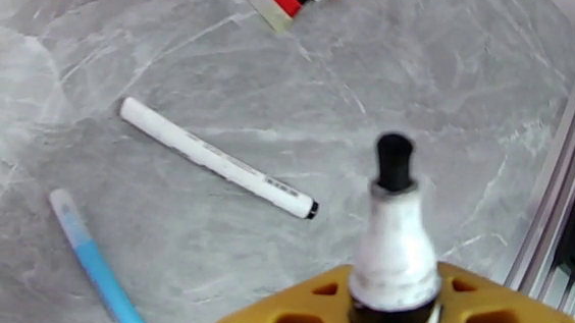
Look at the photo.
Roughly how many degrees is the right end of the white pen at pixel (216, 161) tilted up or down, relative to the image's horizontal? down by 28 deg
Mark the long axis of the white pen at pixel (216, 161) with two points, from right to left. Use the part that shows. (317, 210) and (120, 105)
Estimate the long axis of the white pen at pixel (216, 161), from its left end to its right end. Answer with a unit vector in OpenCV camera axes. (0.90, 0.43, 0.09)
